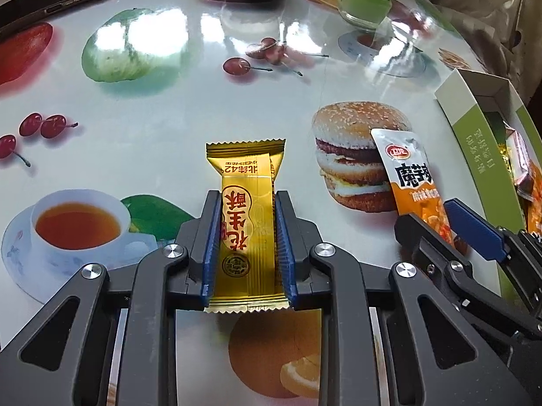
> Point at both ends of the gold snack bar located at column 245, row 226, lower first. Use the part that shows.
column 247, row 312 and column 244, row 139
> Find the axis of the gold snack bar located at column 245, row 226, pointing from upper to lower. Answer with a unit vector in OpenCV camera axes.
x=0.05, y=0.98, z=-0.22
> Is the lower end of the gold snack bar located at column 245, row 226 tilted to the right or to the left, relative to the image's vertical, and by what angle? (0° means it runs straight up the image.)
right by 1°
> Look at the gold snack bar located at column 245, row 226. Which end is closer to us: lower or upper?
lower
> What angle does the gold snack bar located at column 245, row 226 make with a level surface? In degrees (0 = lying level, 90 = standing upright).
4°
